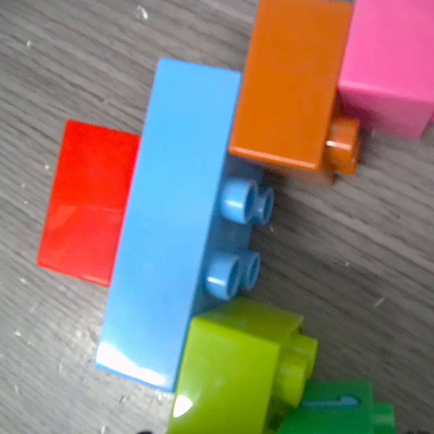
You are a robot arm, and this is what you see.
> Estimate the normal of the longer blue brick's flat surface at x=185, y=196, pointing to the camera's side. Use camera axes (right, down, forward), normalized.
x=-0.35, y=-0.10, z=-0.93
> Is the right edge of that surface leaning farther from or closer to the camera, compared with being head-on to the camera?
closer
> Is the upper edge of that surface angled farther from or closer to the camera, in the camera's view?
farther
